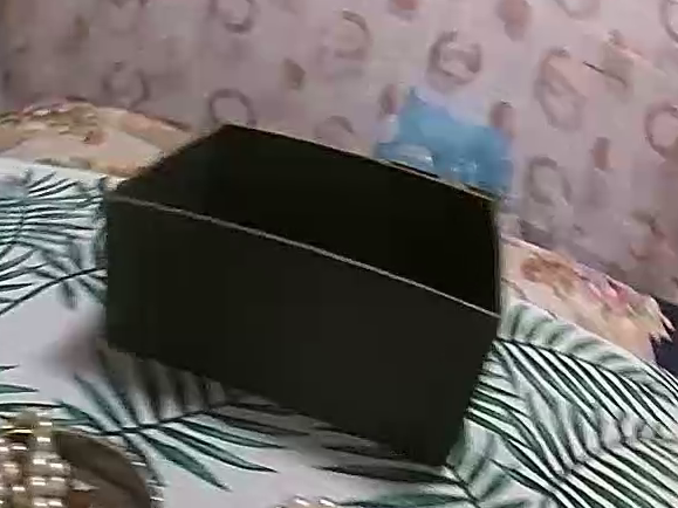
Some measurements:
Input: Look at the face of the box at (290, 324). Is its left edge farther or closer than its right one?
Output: Farther.
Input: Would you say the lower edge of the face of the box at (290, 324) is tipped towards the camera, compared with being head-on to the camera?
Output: Nope.
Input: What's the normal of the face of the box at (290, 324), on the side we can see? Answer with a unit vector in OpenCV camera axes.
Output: [-0.20, 0.35, -0.92]
